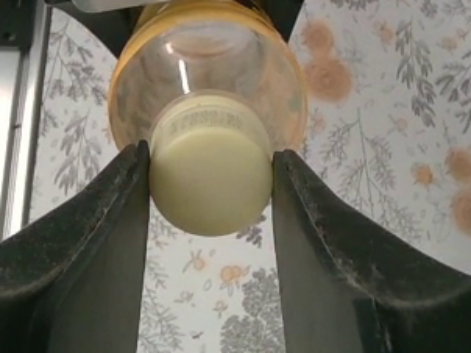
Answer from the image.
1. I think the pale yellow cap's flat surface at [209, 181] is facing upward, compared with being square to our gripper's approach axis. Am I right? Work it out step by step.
Normal (right, down, forward): (0.07, 0.48, -0.88)
Fingers: (-0.01, -0.85, 0.52)
Result: yep
